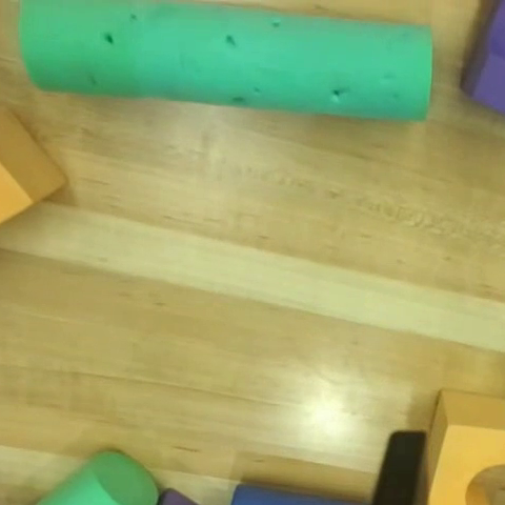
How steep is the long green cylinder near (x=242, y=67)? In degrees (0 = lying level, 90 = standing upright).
5°

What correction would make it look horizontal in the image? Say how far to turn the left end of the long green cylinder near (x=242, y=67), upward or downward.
turn it 2° downward

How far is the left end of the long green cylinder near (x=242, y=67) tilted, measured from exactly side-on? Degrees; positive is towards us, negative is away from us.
-14

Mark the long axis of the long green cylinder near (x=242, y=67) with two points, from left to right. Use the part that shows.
(x=23, y=60) and (x=431, y=73)

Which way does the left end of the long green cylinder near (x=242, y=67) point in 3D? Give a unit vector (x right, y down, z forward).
[-0.97, 0.01, 0.24]

